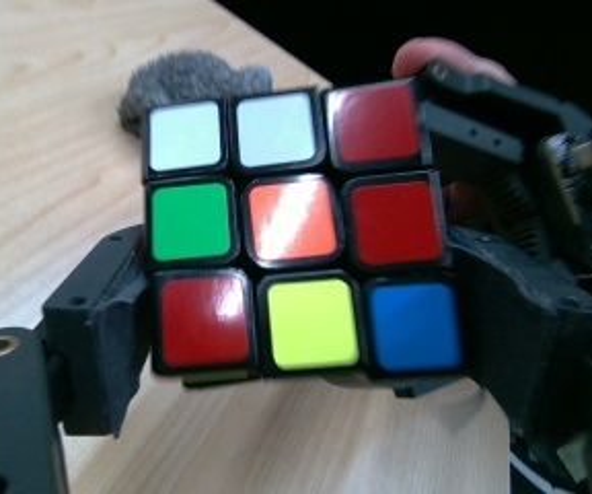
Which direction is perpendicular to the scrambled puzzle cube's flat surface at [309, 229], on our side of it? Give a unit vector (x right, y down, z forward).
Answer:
(0.00, -0.13, -0.99)
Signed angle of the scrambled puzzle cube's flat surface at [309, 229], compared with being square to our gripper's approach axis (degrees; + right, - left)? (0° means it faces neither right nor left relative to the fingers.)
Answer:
-6
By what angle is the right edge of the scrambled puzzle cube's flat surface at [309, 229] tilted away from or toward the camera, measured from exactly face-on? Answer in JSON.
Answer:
{"direction": "away", "degrees": 2}
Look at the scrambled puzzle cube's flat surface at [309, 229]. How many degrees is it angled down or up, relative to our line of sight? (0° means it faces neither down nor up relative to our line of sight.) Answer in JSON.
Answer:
{"direction": "up", "degrees": 10}
